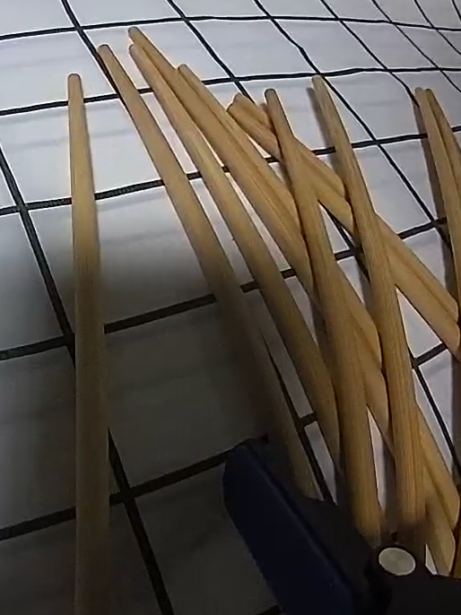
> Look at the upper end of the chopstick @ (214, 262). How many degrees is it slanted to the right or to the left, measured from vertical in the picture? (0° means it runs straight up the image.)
25 deg to the left.
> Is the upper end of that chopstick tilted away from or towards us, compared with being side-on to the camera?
Away from us.
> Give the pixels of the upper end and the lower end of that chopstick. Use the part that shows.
(99, 46) and (303, 489)
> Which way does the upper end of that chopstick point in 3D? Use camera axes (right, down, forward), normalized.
[-0.39, -0.87, 0.30]
